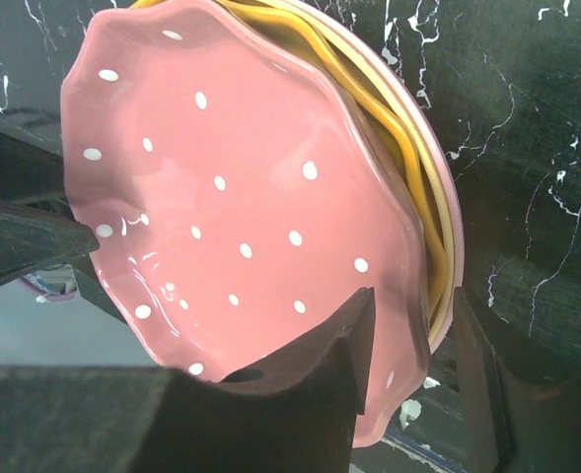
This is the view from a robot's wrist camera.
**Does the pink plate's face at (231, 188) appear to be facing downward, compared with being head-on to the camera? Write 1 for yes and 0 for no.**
1

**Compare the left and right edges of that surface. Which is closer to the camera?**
right

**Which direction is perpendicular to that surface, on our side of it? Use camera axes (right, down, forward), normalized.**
[-0.65, 0.39, -0.65]

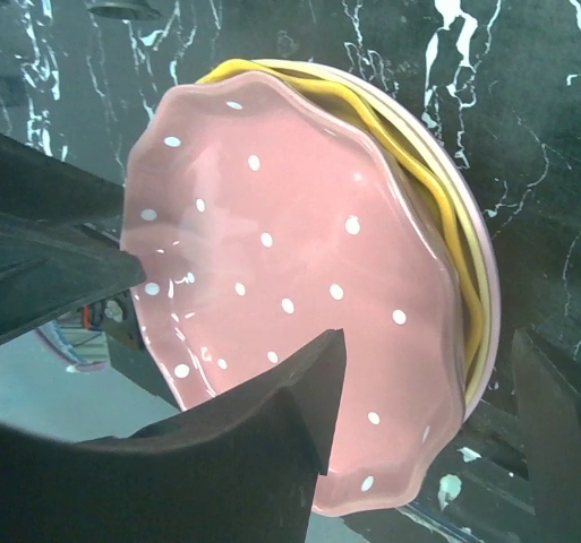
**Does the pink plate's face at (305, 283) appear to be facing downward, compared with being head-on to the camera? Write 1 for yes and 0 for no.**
1

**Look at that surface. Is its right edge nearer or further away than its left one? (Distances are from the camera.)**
nearer

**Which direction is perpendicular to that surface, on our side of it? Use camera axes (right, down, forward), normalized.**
[-0.71, 0.30, -0.64]

